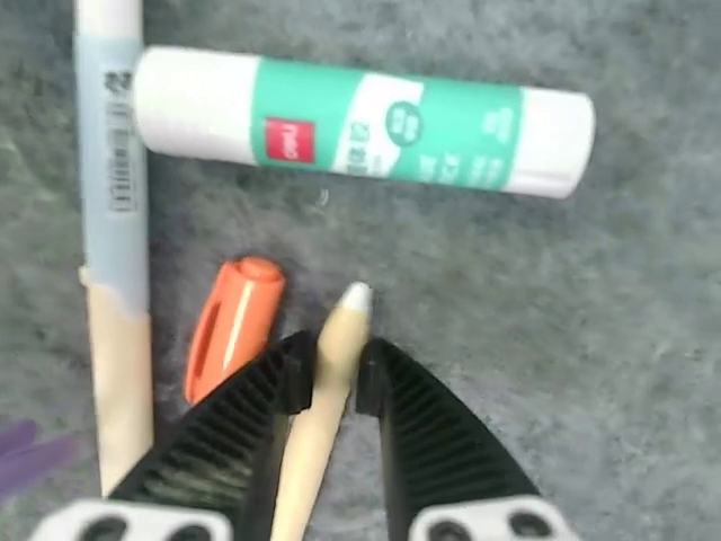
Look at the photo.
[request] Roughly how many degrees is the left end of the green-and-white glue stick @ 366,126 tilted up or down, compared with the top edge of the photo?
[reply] up by 7°
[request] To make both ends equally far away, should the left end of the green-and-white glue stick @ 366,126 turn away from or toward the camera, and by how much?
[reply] turn it toward the camera by 3°
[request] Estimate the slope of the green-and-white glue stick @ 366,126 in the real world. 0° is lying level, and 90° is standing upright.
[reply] 1°
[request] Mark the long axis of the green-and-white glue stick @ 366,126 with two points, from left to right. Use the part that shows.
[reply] 134,97 and 590,153
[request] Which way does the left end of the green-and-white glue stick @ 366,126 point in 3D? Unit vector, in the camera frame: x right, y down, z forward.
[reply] [-0.99, -0.12, 0.03]
